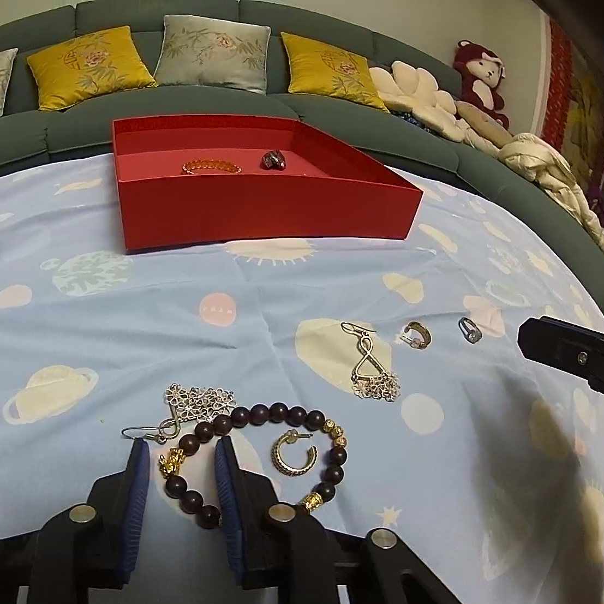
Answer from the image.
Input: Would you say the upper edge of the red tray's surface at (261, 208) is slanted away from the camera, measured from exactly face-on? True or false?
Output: False
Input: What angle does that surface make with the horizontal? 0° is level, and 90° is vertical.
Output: 90°
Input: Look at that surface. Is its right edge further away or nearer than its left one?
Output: Further away
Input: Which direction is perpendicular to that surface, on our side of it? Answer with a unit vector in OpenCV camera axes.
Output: (0.41, 0.66, -0.63)
